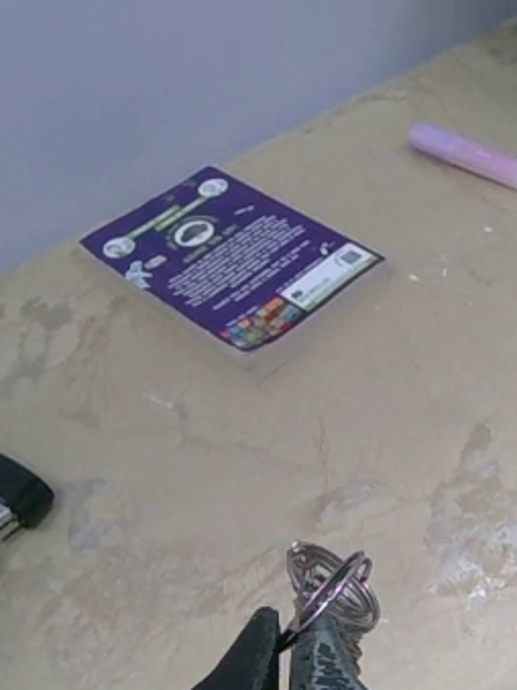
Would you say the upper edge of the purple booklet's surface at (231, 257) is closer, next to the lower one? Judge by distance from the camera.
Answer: No
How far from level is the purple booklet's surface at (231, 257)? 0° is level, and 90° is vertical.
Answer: 2°
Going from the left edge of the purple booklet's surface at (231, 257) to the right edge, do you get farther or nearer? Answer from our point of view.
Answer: Nearer
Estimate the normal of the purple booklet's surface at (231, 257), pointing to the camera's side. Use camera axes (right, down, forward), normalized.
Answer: x=-0.19, y=-0.71, z=-0.67
